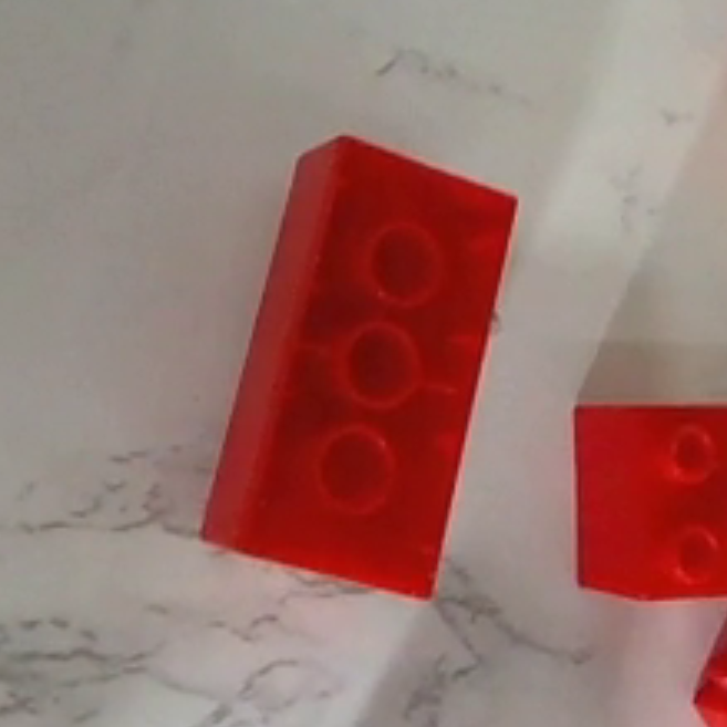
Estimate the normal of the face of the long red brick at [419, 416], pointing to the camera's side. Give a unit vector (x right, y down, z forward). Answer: x=0.39, y=-0.07, z=-0.92
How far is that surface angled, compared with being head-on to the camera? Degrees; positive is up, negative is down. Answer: 2
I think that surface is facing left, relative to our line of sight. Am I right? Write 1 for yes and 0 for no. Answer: 0
